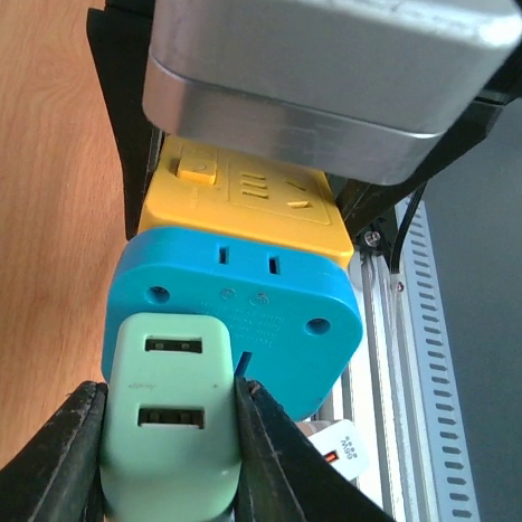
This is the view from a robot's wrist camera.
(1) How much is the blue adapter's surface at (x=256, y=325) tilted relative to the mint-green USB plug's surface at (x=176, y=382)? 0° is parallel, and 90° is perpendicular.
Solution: 84 deg
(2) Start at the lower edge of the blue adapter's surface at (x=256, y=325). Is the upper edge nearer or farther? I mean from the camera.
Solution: nearer
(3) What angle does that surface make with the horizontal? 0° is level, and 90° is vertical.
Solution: 62 deg
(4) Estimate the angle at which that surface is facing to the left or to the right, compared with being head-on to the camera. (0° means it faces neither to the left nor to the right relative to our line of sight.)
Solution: right by 3 deg
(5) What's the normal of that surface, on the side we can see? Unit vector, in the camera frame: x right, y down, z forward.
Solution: (0.05, 0.58, -0.82)
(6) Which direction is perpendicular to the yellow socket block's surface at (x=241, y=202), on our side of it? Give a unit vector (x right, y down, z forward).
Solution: (0.30, -0.73, -0.61)
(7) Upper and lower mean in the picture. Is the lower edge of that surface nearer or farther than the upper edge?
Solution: nearer
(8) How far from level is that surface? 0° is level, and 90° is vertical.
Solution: 27 deg
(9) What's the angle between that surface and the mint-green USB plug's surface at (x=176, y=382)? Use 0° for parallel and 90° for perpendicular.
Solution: 7 deg
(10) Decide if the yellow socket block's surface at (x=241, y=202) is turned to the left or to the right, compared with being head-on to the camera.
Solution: right
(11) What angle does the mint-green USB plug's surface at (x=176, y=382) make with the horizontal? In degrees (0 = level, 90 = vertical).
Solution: 31 deg
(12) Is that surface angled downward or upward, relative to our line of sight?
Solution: up
